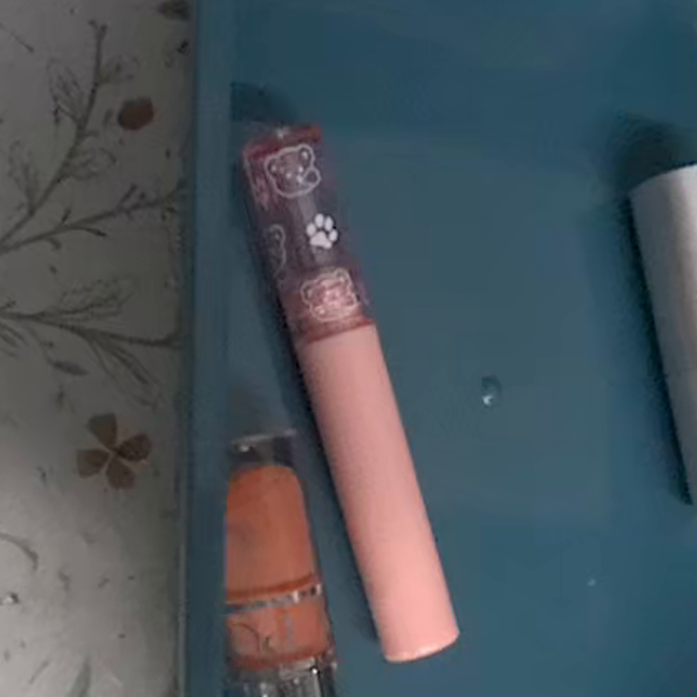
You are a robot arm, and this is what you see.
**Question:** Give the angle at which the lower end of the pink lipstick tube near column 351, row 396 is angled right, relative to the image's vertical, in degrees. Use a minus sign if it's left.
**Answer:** 16

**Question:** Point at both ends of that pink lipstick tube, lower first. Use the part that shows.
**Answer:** column 425, row 656 and column 273, row 128

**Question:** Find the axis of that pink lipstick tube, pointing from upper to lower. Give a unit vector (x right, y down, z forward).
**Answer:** (0.29, 0.96, -0.02)

